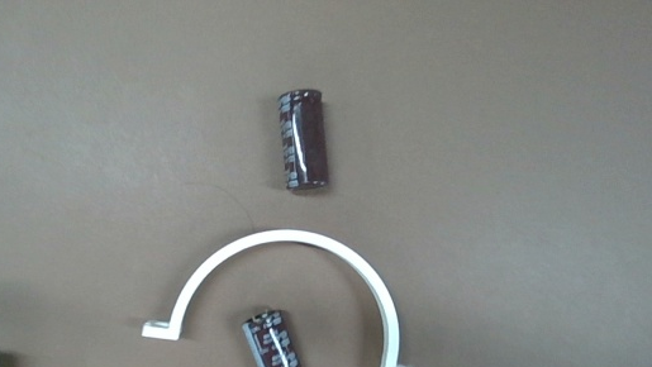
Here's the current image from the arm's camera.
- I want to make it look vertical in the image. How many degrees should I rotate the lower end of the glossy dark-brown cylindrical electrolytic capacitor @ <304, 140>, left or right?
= turn it left by 6 degrees
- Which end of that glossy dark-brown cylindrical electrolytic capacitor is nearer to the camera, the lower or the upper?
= the lower end
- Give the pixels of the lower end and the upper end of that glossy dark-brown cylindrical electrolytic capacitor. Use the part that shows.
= <309, 189> and <299, 89>
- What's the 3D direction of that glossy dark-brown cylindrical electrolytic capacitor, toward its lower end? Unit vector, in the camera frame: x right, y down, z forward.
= x=0.11, y=0.99, z=-0.11
